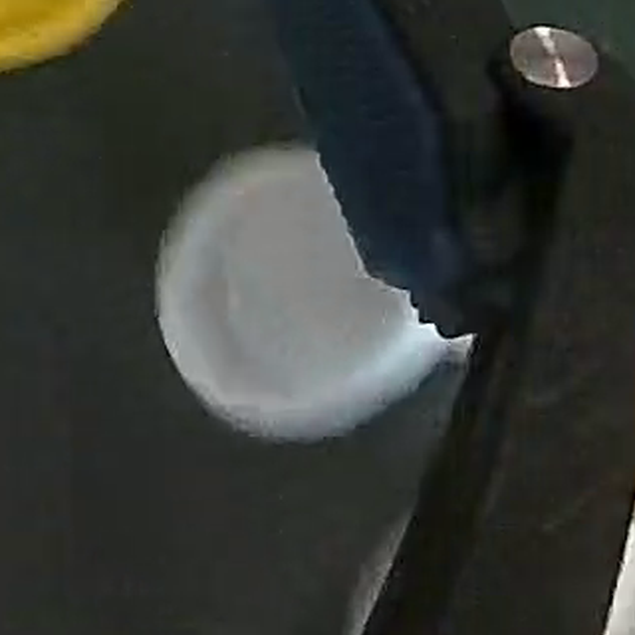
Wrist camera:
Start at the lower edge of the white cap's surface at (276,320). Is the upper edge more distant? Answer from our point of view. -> No
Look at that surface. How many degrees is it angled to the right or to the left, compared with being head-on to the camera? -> To the left by 2°
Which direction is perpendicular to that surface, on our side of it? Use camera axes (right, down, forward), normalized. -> x=0.01, y=0.40, z=-0.92
